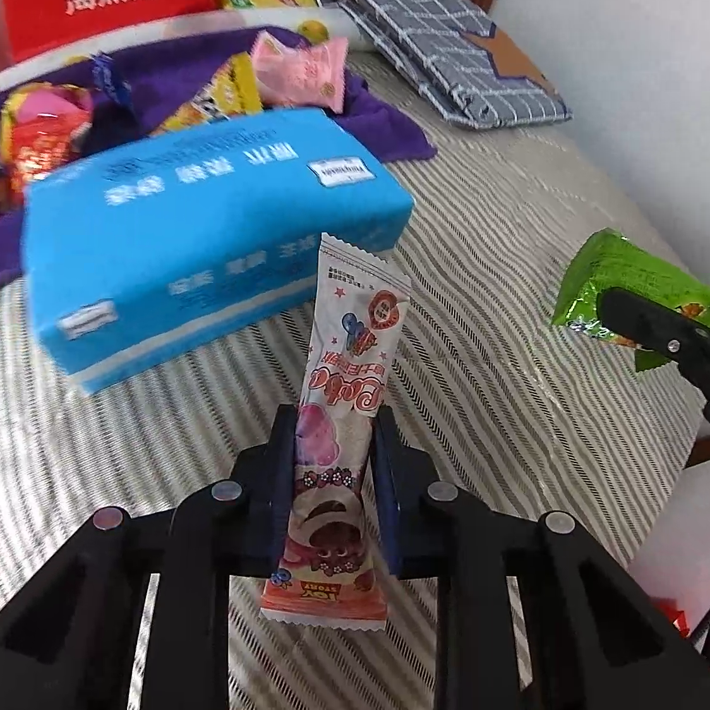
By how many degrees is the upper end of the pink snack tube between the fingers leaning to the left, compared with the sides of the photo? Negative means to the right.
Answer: -8
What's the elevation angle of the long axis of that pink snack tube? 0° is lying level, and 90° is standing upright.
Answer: 12 degrees
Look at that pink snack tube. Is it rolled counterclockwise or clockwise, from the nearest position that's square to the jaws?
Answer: CW
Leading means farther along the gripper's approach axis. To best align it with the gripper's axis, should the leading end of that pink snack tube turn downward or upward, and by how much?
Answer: turn it 54 degrees down
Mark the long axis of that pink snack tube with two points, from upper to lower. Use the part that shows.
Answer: x=366, y=237 and x=312, y=625
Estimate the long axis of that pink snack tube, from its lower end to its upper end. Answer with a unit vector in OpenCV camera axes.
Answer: (0.12, -0.95, 0.28)
